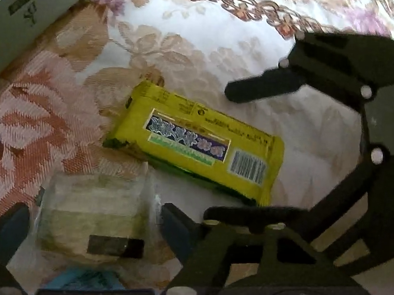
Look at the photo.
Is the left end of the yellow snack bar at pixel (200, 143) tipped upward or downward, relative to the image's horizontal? up
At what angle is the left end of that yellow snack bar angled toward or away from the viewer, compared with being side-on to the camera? 0 deg
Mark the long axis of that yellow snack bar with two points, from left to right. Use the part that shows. (117, 110) and (281, 177)
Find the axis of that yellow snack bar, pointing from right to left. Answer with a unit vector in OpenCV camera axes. (-0.93, -0.37, 0.01)
